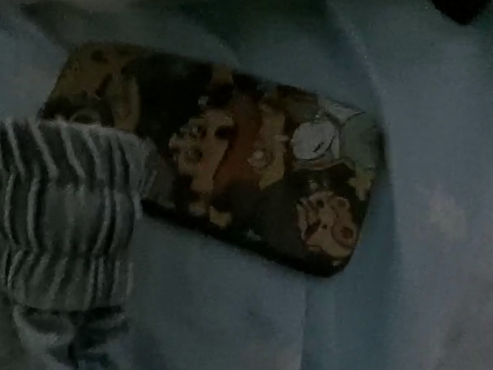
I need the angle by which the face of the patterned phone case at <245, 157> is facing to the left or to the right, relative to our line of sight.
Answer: to the left by 2°
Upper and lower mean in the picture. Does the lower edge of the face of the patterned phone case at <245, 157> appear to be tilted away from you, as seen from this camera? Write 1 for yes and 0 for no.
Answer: 0
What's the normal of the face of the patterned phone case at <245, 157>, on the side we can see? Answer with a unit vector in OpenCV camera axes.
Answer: (-0.03, -0.37, -0.93)
